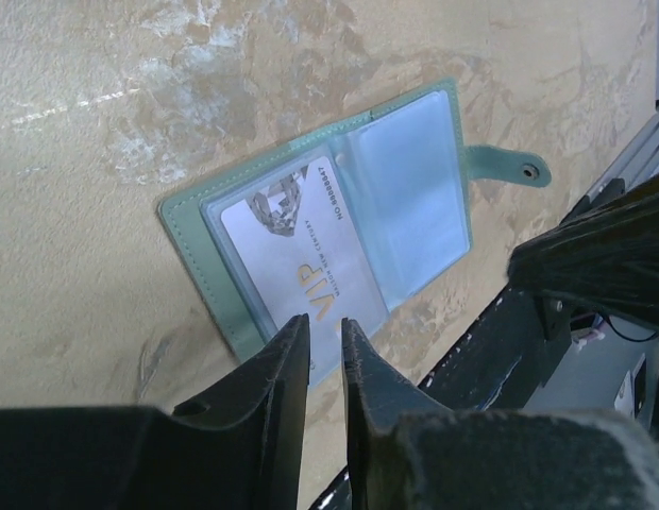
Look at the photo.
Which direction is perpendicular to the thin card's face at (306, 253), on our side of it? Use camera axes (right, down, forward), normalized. (0.58, 0.13, -0.80)
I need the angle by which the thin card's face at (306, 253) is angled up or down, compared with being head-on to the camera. 9 degrees down
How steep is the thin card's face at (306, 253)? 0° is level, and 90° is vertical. 3 degrees
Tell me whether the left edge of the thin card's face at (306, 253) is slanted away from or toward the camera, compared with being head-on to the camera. toward the camera
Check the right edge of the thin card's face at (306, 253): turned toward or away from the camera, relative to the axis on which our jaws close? away from the camera
